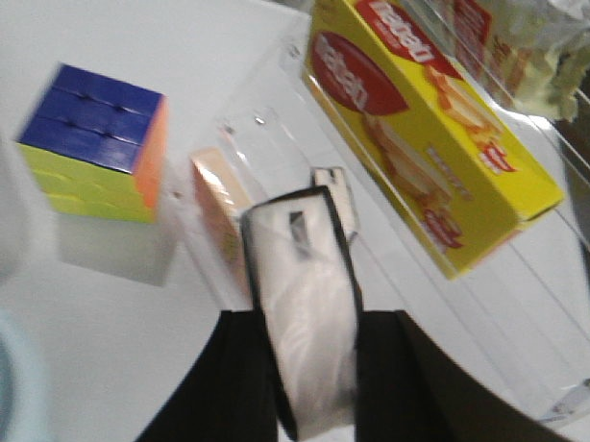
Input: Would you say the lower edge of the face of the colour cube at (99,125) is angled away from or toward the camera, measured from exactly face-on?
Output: Toward the camera.
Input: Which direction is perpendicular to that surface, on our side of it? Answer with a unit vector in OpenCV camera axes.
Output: (0.20, -0.46, -0.86)
